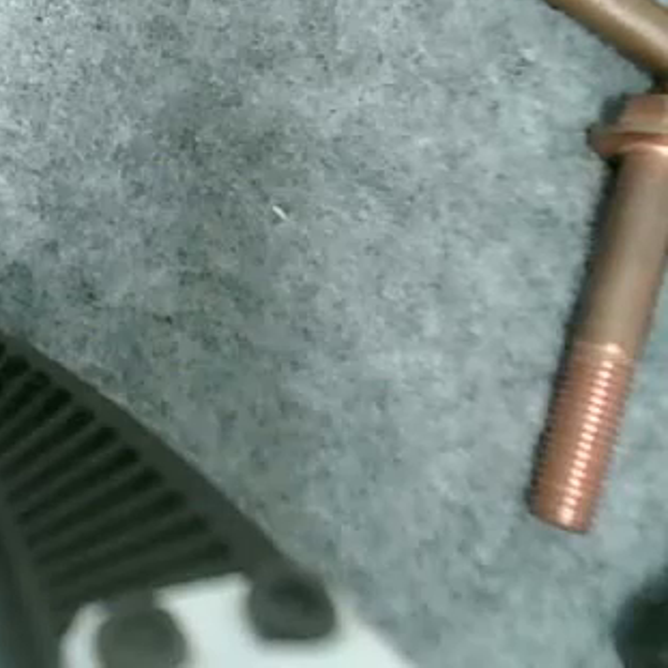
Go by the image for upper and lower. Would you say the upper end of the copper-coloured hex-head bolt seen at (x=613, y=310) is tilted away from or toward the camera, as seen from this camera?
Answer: Away
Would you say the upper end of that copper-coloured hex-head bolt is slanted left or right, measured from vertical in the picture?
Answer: Right
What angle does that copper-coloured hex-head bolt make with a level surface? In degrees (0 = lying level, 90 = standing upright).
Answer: 3°
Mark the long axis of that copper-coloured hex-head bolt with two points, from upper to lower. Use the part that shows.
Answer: (x=660, y=93) and (x=563, y=528)
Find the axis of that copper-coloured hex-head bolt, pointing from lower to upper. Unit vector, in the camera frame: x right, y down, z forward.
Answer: (0.29, -0.94, 0.19)
